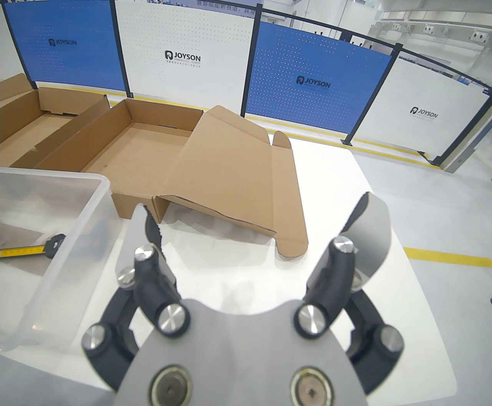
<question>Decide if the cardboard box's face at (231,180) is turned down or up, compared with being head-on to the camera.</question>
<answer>up</answer>
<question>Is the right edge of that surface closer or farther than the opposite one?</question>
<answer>farther</answer>
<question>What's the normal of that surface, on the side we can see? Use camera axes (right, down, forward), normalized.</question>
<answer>[0.43, -0.59, -0.68]</answer>
